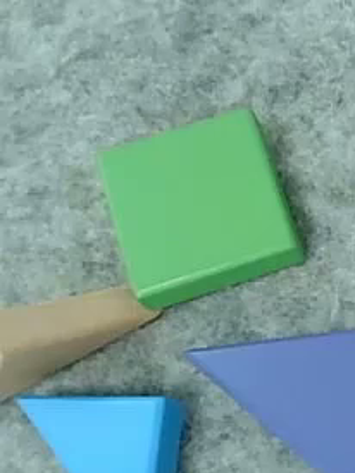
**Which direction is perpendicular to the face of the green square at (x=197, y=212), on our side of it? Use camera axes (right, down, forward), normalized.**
(-0.44, -0.40, -0.80)

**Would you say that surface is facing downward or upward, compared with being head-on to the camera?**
Up.

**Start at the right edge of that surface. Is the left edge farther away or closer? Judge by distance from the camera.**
Farther away.

